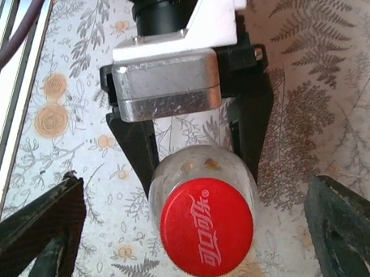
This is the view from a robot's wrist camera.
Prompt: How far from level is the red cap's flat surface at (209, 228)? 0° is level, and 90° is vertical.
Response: 2°

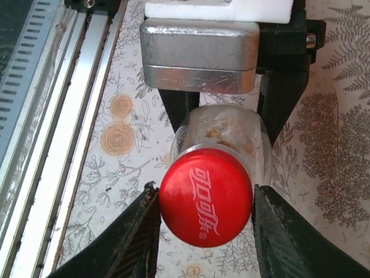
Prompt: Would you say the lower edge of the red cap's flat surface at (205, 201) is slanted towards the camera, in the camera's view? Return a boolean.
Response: false

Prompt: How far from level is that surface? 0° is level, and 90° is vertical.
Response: 24°

